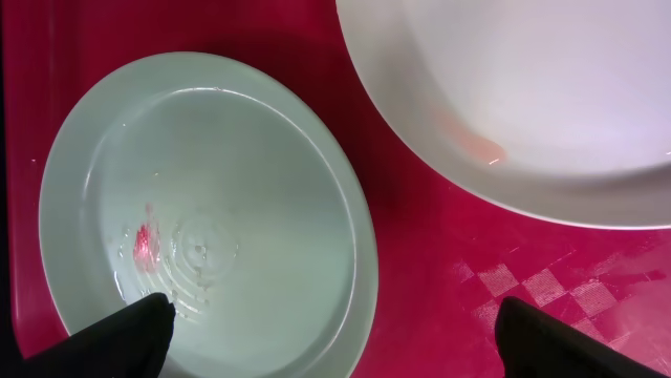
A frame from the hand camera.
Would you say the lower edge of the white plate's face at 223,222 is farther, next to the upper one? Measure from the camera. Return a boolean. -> true
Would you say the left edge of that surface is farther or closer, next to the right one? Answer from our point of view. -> farther
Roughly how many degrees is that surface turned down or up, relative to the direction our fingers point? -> 19° up
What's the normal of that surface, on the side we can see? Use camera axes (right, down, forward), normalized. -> (-0.29, 0.09, -0.95)
